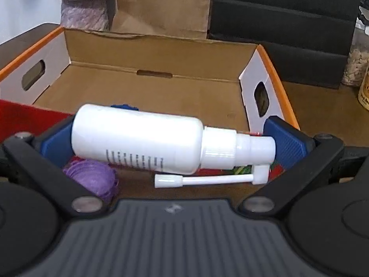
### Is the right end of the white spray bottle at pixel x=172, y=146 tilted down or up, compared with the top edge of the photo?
down

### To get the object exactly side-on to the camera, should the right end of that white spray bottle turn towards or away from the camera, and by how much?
turn it 7° towards the camera

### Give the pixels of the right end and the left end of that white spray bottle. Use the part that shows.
x=273, y=163 and x=73, y=121

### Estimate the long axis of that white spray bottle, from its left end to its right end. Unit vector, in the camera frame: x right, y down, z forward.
x=0.97, y=0.20, z=0.14

